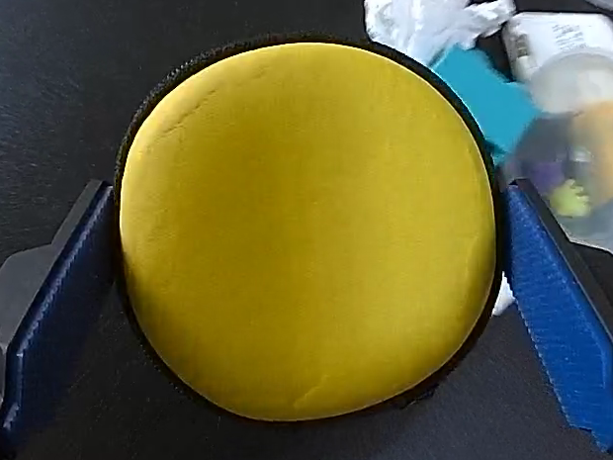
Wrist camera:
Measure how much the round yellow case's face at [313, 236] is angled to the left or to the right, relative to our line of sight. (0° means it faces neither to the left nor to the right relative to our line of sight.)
6° to the right
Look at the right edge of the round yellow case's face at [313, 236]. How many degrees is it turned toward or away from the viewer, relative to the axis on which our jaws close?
5° away from the viewer
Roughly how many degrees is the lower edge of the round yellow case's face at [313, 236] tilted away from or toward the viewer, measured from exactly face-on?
2° toward the viewer
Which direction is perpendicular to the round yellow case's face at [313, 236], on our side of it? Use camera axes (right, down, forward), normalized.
(0.09, -0.04, -1.00)
